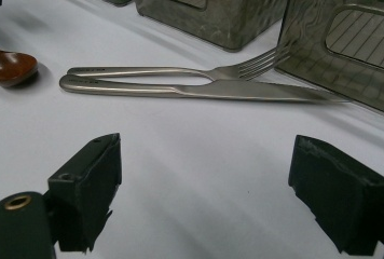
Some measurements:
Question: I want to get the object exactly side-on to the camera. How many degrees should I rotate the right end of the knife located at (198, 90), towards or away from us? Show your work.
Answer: Ends: right (347, 95); left (60, 87)
Axis, left to right (right, down, forward): [0.99, 0.05, -0.12]
Result: Turn it away from us by 8°

